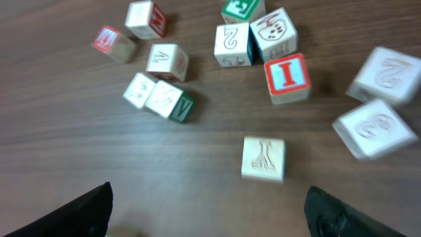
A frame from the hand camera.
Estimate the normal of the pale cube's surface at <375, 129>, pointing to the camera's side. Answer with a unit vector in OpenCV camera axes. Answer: x=-0.37, y=-0.23, z=-0.90
